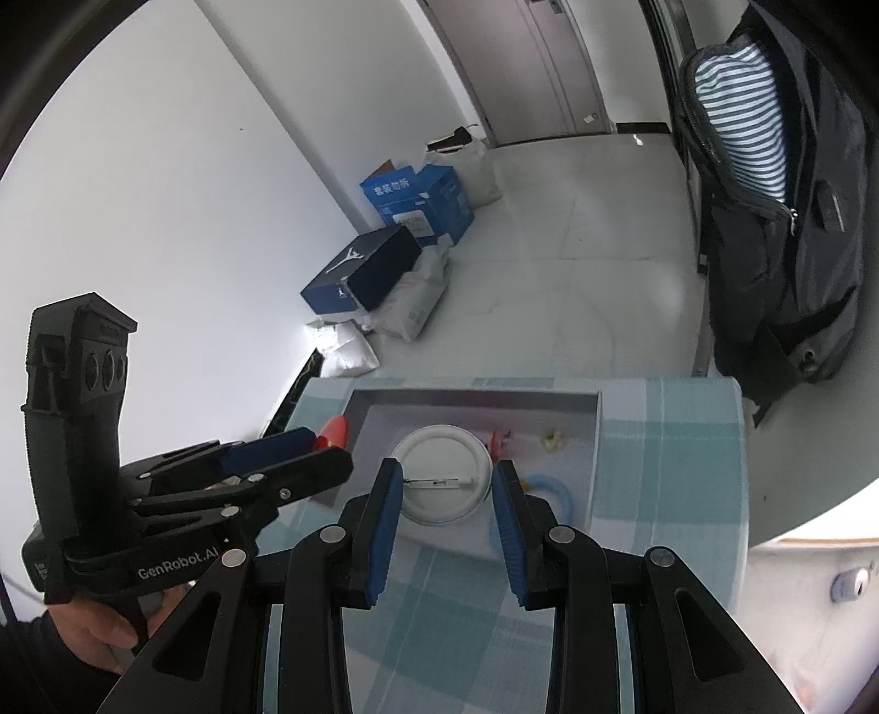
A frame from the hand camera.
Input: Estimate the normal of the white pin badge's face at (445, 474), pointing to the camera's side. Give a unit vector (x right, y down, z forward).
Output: (-0.12, -0.55, -0.82)
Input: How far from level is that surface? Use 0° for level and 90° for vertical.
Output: 20°
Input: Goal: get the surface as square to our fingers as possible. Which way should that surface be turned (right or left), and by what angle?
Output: Turn it 8° right
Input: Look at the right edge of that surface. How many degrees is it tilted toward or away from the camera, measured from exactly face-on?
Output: 6° toward
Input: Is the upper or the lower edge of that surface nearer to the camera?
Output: Lower
